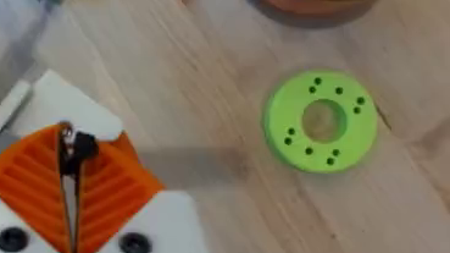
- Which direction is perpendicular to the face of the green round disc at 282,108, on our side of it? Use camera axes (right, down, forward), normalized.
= (0.25, -0.04, -0.97)
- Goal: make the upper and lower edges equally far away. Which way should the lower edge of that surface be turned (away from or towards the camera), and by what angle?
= turn it away from the camera by 5 deg
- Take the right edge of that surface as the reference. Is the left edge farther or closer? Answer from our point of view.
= closer
